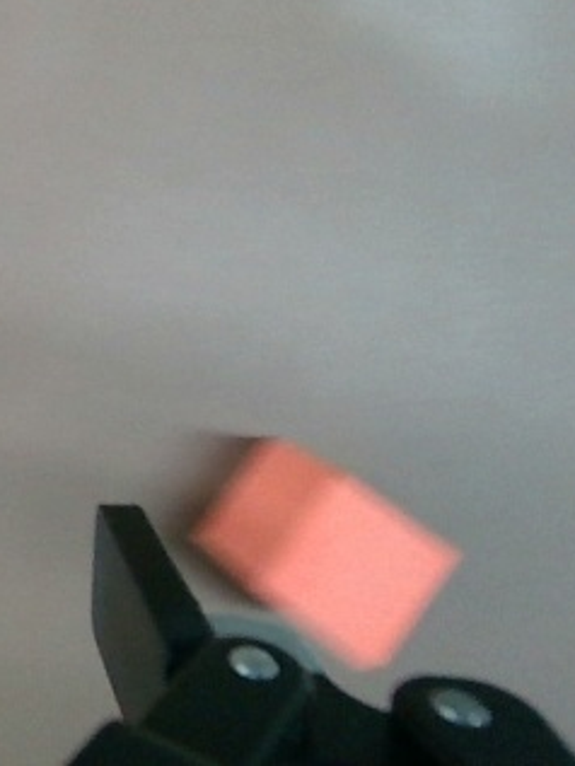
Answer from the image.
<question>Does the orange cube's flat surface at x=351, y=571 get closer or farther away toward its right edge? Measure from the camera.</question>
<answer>farther away</answer>
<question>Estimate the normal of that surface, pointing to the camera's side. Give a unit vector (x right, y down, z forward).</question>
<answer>[0.43, 0.16, -0.89]</answer>
